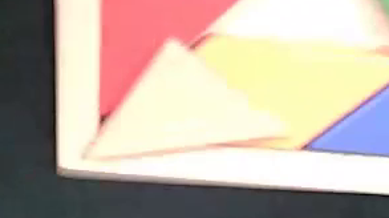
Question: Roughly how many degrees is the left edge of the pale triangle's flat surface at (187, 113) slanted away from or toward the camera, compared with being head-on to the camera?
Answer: 3 degrees toward

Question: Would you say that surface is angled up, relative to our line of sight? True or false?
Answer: false

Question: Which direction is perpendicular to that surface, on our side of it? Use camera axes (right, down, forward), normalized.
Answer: x=0.06, y=0.26, z=-0.96

